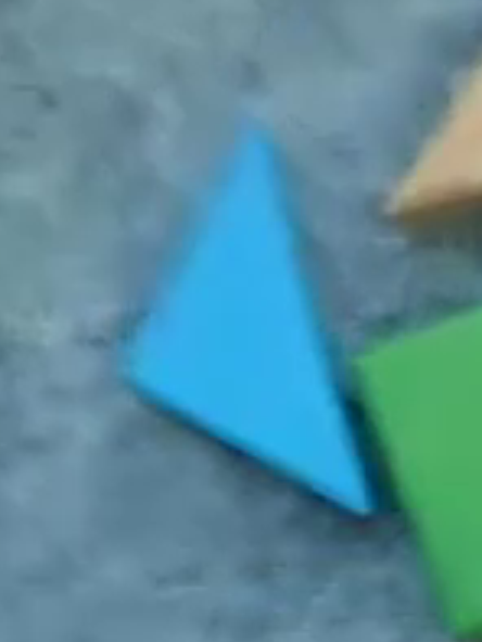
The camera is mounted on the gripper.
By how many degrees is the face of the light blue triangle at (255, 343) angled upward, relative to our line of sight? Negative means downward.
7
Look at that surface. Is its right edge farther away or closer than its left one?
closer
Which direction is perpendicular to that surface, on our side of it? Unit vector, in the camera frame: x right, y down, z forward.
(-0.26, -0.14, -0.96)
